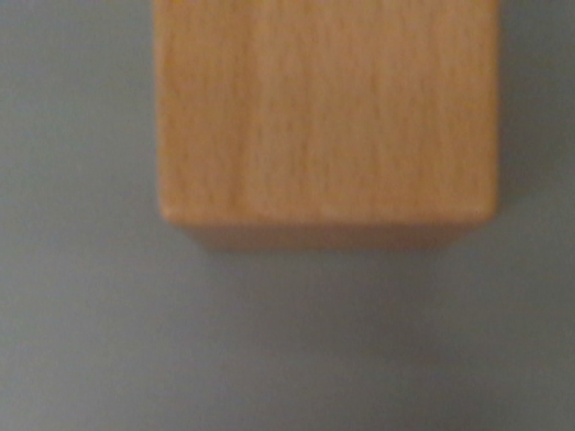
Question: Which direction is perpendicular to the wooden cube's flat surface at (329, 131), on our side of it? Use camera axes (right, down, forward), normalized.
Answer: x=-0.03, y=-0.10, z=-0.99

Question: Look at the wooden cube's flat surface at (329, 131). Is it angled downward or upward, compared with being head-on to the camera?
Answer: Up

